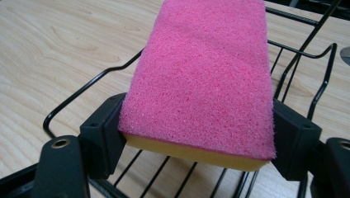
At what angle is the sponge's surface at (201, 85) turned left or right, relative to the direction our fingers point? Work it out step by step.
Normal (right, down, forward): [-0.03, -0.44, -0.90]
Fingers: [-0.01, -0.31, 0.95]
Result: Left by 3°.
